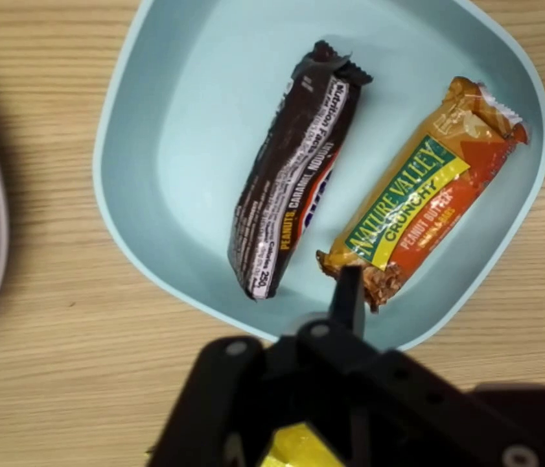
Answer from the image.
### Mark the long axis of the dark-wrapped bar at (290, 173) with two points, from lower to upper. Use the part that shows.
(243, 296) and (338, 47)

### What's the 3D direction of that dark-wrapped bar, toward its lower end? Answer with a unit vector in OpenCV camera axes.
x=-0.32, y=0.85, z=0.41

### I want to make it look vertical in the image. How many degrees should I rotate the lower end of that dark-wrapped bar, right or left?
turn it 21° right

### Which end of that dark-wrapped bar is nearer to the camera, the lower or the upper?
upper

